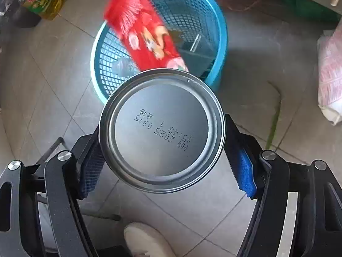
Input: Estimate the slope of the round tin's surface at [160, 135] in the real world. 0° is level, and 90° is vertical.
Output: 16°
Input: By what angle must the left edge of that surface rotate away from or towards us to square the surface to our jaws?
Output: turn it 7° towards us
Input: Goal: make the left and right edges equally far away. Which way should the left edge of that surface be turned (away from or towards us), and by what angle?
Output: turn it 9° towards us
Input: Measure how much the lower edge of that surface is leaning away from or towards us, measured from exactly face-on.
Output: 4° towards us
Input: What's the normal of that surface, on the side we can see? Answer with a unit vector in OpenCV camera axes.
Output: [-0.10, -0.11, -0.99]
